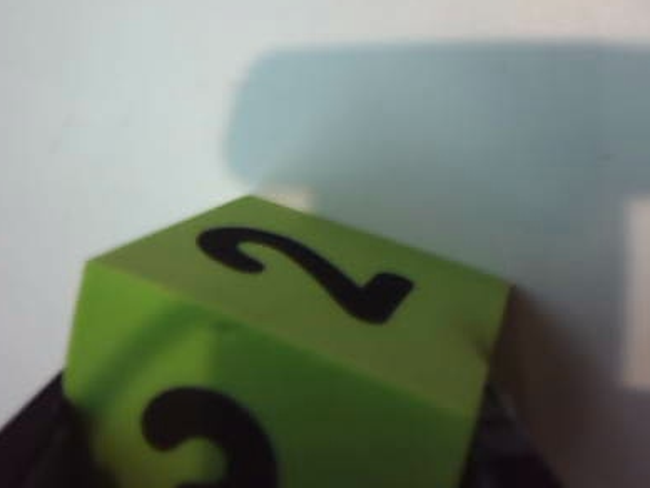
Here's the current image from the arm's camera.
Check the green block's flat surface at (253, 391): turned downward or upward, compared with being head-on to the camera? downward
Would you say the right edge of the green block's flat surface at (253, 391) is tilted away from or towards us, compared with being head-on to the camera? towards us
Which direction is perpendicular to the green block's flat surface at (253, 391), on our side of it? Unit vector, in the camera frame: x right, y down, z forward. x=-0.26, y=0.18, z=-0.95
